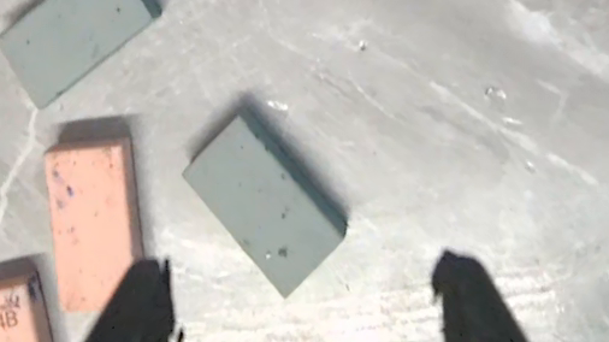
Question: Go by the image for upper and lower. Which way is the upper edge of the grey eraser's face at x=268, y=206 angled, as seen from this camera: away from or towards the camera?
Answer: towards

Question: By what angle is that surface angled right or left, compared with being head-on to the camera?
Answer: 10 degrees left

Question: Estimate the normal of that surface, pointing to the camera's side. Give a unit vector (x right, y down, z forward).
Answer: [-0.12, 0.30, -0.95]

